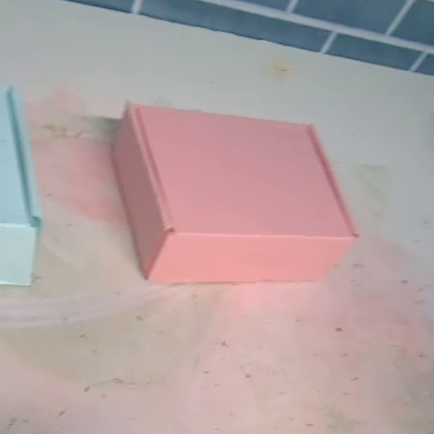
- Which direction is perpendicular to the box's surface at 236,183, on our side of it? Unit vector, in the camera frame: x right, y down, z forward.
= (0.42, -0.67, -0.61)
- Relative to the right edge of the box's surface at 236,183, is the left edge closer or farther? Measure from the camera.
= closer
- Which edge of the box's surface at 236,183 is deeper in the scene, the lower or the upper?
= upper
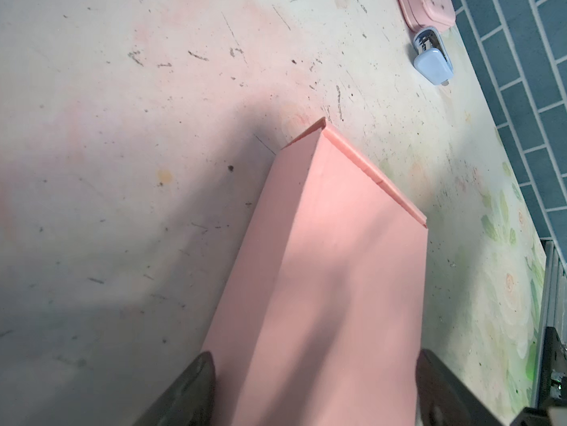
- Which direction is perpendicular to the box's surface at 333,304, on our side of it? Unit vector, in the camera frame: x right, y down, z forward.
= (0.53, -0.19, -0.82)
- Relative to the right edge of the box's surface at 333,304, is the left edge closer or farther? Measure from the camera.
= closer
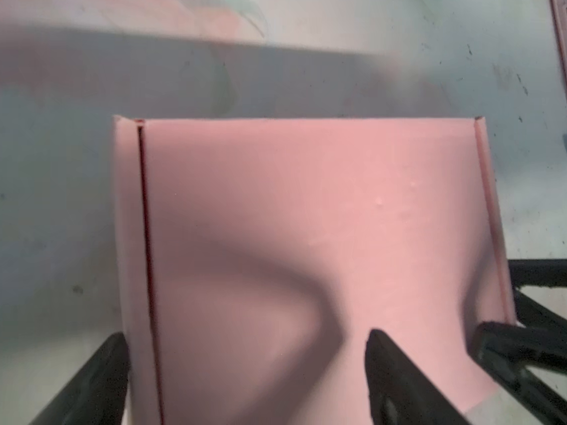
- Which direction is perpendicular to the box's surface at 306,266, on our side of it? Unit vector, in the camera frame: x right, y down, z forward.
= (0.51, 0.02, -0.86)
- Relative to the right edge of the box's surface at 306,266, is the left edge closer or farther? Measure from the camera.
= closer
